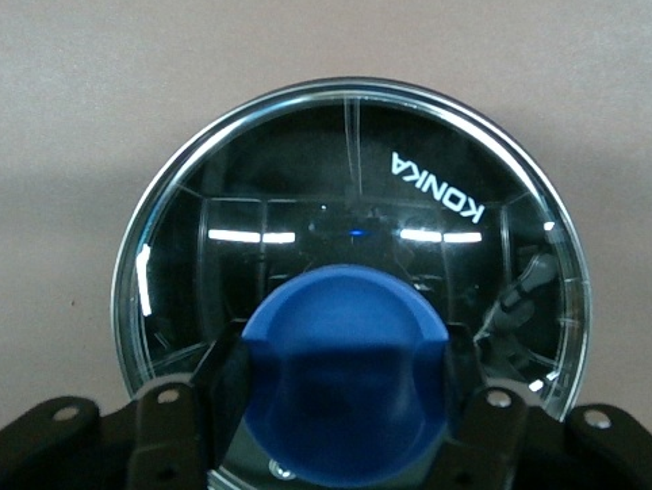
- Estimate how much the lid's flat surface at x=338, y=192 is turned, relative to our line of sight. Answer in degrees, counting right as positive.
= -6
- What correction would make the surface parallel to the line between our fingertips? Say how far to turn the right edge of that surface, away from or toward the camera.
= Turn it away from the camera by 1 degree
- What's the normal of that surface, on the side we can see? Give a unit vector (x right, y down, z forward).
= [-0.13, 0.22, -0.97]
